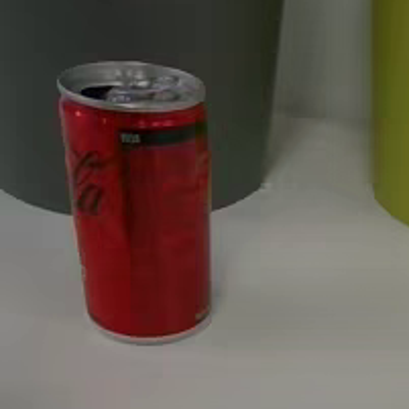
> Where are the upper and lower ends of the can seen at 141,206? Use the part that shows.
125,61 and 156,341
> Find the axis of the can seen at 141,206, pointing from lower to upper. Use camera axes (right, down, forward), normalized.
[-0.03, -0.92, -0.39]
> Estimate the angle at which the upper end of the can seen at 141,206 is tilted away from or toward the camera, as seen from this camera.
Toward by 24°
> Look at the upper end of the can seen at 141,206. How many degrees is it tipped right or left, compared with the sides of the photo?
Left by 6°
